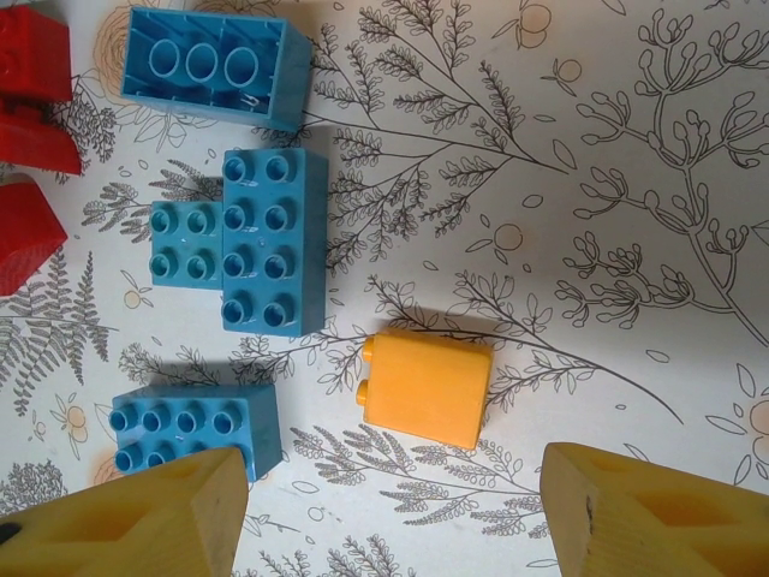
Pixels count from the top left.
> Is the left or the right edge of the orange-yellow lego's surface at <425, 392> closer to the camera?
The right edge.
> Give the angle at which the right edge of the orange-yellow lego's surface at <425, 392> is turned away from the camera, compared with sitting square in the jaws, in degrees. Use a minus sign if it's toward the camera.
-17
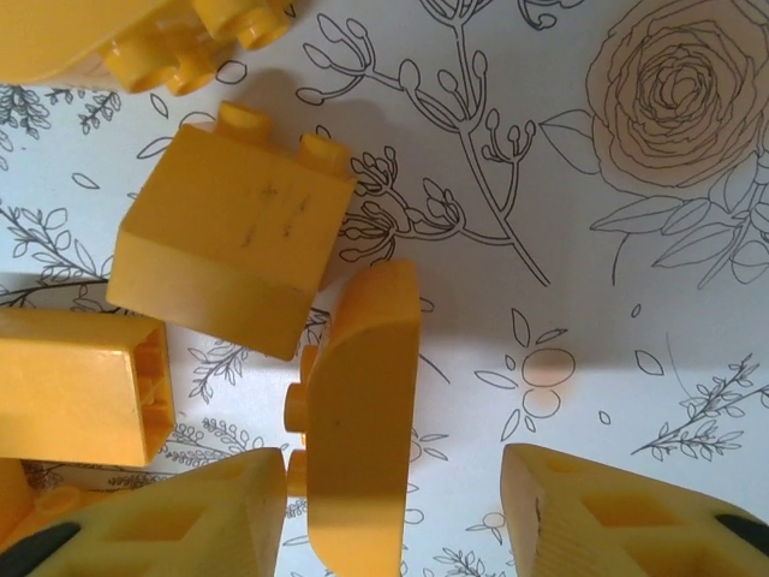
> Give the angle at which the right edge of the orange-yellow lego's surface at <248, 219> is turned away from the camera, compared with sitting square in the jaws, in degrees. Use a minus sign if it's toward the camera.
17
